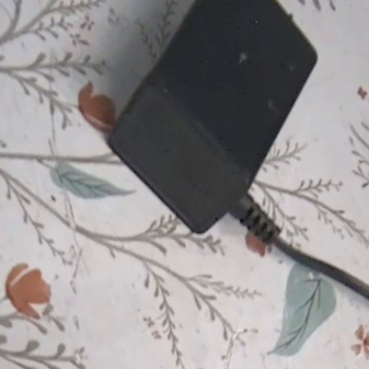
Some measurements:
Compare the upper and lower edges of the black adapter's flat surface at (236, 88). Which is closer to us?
lower
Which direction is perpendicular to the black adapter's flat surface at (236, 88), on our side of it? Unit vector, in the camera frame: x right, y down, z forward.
(0.49, -0.48, -0.73)
